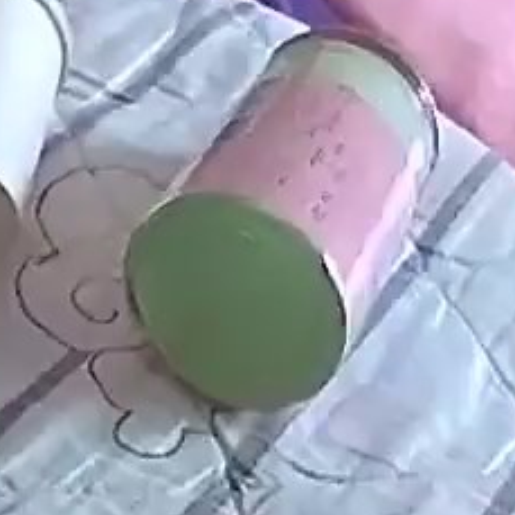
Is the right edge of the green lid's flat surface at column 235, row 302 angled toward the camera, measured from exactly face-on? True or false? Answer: true
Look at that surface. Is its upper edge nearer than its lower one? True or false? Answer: true
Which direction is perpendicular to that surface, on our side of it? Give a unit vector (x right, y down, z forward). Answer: x=-0.26, y=0.43, z=-0.86
